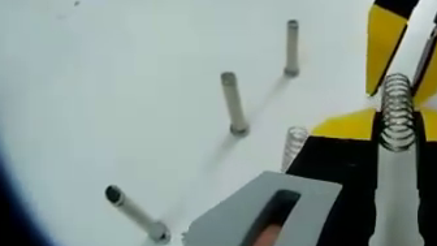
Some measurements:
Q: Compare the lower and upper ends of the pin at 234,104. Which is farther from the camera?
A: the lower end
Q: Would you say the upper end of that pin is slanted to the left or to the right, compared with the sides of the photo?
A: to the left
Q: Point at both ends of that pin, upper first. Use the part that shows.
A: 227,72 and 242,136
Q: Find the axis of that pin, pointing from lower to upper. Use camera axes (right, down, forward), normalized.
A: x=-0.17, y=-0.62, z=-0.76
